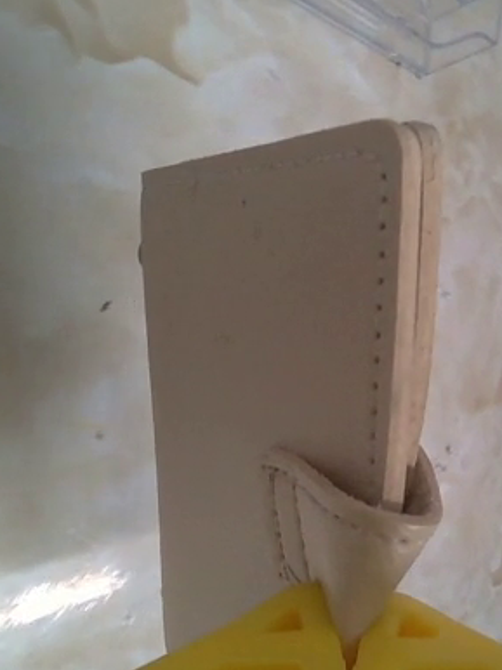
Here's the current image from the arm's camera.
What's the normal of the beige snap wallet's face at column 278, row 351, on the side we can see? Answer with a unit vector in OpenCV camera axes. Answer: (-0.82, 0.12, -0.57)
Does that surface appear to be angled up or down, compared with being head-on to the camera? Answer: Down.
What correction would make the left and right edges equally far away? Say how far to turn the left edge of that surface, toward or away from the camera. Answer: Turn it 53° toward the camera.
